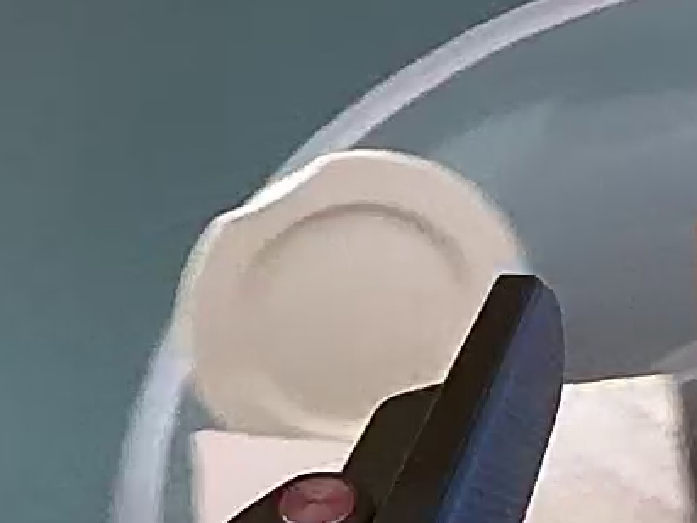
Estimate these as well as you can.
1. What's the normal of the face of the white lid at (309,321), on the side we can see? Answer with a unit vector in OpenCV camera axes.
[0.24, 0.19, -0.95]
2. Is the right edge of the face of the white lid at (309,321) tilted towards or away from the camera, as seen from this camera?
away
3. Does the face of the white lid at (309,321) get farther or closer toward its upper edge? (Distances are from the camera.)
closer
